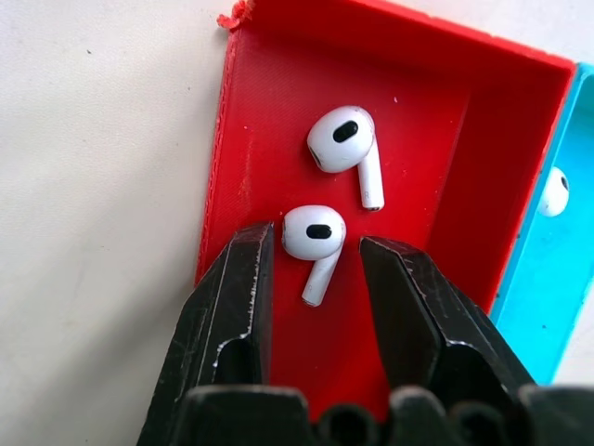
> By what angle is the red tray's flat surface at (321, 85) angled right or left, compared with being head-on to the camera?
15° right
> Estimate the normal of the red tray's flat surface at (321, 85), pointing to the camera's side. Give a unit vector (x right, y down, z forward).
(0.20, 0.28, -0.94)
